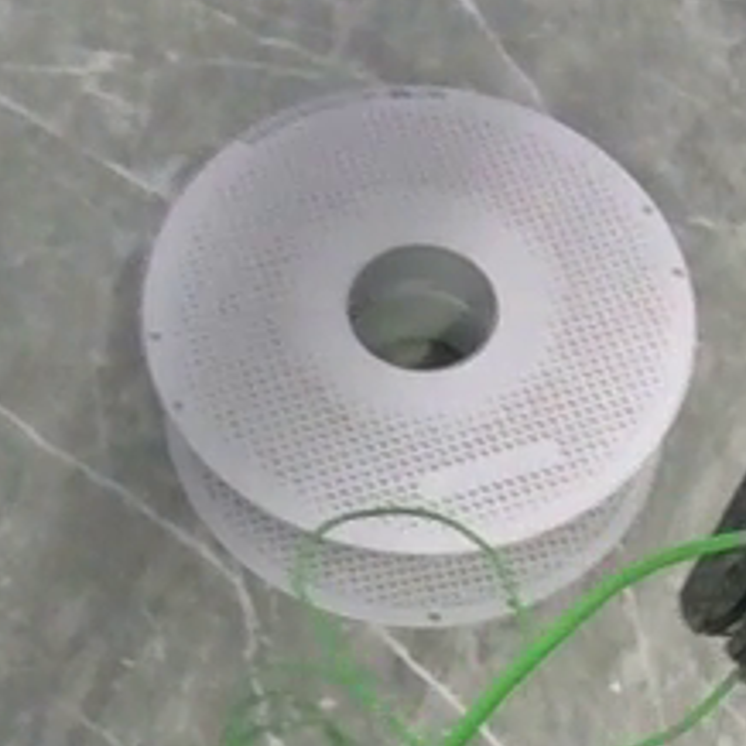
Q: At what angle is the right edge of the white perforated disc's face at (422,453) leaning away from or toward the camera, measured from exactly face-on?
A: away by 2°
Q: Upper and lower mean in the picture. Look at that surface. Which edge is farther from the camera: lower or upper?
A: upper
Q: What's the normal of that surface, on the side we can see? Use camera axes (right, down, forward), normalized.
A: x=0.01, y=-0.54, z=-0.84
